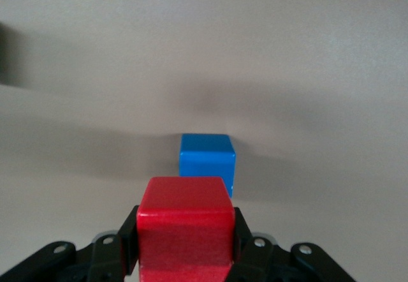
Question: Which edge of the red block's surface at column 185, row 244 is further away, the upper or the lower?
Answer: Lower.

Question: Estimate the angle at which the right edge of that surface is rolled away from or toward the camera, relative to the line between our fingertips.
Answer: Away by 2 deg.

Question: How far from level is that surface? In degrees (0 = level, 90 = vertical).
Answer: 11 deg.

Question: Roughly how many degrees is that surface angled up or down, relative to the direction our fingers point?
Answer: Down by 1 deg.

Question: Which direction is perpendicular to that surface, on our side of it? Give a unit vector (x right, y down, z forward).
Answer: (0.04, 0.18, -0.98)

